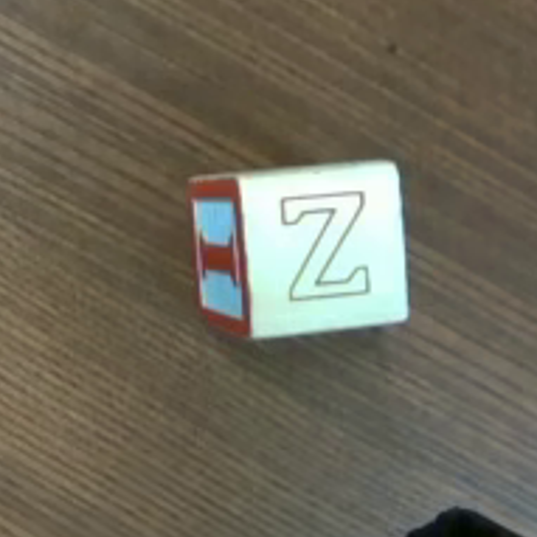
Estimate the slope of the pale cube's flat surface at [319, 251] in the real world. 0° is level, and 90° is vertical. 2 degrees.
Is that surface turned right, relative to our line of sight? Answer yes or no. Yes.
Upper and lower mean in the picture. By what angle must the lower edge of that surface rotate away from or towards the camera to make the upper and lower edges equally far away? Turn it 5 degrees towards the camera.
